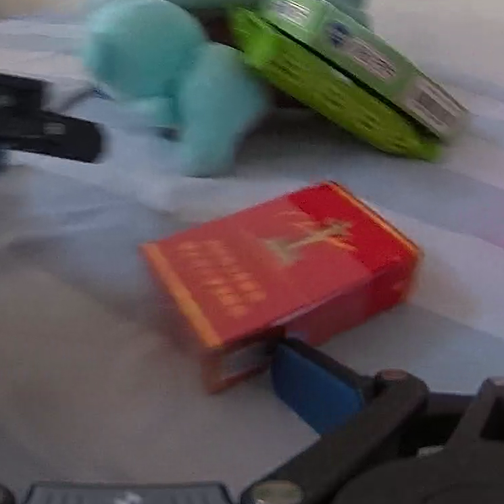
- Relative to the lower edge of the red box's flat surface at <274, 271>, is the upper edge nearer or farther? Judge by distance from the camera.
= farther
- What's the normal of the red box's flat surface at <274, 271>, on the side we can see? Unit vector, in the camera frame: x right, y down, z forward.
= (0.04, -0.77, -0.63)
